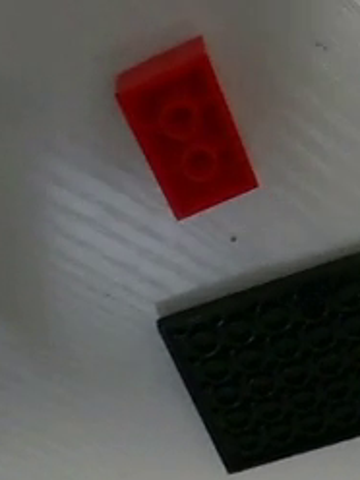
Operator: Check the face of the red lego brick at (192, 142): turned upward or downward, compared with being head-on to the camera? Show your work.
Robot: Normal (right, down, forward): [0.04, 0.42, -0.91]
Result: downward
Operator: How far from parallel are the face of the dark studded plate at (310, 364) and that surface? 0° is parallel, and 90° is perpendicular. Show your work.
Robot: Normal (right, down, forward): [0.03, 0.46, -0.89]
Other normal: [0.04, 0.42, -0.91]
Result: 3 deg
